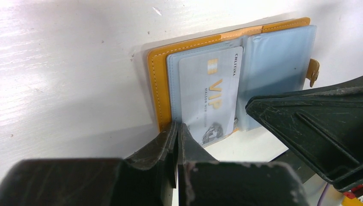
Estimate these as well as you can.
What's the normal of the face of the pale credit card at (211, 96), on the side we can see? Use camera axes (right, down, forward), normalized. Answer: (0.43, 0.43, -0.79)
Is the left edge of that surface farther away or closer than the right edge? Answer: Closer.
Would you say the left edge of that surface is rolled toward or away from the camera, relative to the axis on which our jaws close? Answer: Toward the camera.
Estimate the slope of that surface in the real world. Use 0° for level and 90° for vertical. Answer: 4°.
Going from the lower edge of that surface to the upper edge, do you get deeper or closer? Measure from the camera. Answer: Closer.
